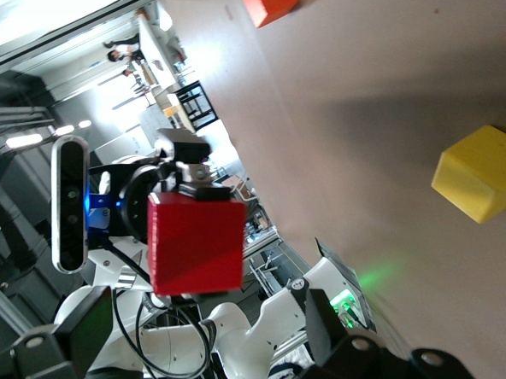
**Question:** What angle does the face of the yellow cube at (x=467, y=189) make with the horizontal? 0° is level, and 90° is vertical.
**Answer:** 3 degrees

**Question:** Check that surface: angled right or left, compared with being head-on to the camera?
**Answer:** Left

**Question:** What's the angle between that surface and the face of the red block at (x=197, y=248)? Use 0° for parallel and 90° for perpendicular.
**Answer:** 87 degrees

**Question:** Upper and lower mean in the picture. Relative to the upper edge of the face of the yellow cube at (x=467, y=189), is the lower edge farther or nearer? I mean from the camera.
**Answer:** Farther

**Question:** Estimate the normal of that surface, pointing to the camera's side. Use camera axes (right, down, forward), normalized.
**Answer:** [-0.88, 0.44, -0.16]

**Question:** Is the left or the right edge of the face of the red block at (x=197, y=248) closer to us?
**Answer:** Left

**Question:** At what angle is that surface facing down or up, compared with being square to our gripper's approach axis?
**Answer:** 3 degrees down

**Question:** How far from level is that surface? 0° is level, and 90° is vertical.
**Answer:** 88 degrees

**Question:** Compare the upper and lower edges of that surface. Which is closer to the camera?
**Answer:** Upper

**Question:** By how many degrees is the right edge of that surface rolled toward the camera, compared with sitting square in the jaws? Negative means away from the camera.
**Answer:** -15

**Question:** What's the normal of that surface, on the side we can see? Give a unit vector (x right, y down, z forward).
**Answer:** [0.32, 0.20, -0.92]

